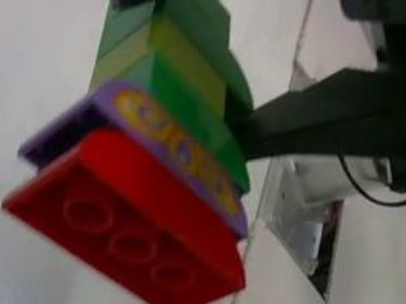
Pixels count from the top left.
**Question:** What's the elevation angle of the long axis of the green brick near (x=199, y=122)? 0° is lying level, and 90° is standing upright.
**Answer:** 6 deg

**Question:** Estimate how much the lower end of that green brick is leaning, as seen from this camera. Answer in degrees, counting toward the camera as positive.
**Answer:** -22

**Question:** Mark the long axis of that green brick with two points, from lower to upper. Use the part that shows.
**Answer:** (x=255, y=184) and (x=138, y=54)

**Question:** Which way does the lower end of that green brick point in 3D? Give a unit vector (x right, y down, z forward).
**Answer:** (0.64, 0.66, 0.40)

